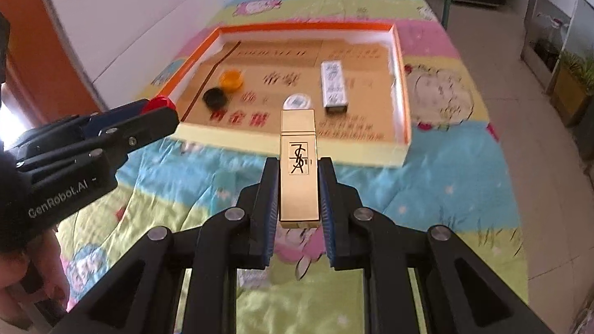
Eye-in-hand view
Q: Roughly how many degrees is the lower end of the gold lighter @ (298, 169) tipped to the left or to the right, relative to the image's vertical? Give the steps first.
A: Ends: lower (300, 228); upper (297, 109)
Result: Right by 1 degree
